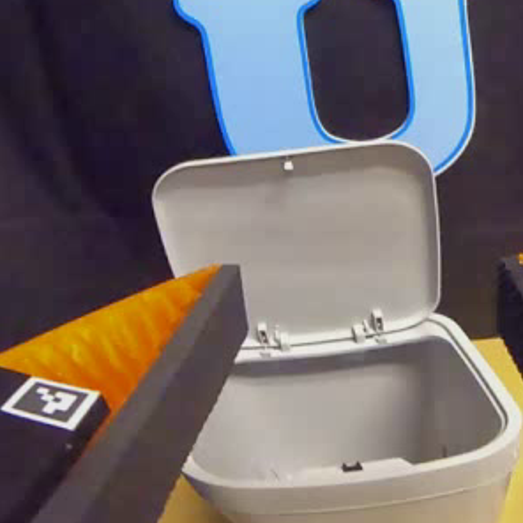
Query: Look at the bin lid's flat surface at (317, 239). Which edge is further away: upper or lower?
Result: Lower.
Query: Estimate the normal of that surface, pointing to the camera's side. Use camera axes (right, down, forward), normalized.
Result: x=0.04, y=0.60, z=-0.80
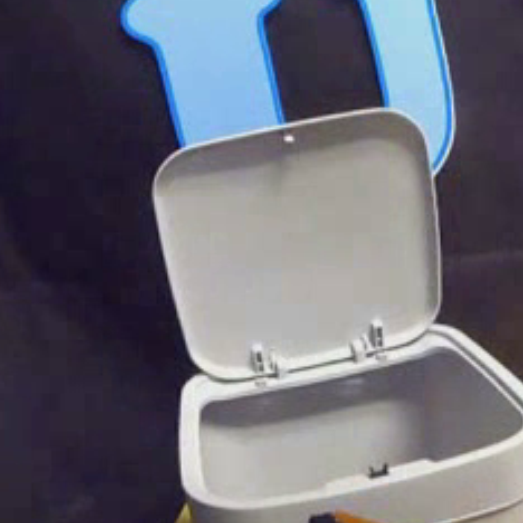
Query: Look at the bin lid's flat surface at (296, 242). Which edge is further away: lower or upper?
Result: Lower.
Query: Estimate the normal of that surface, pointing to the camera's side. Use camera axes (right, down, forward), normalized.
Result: x=0.17, y=0.40, z=-0.90
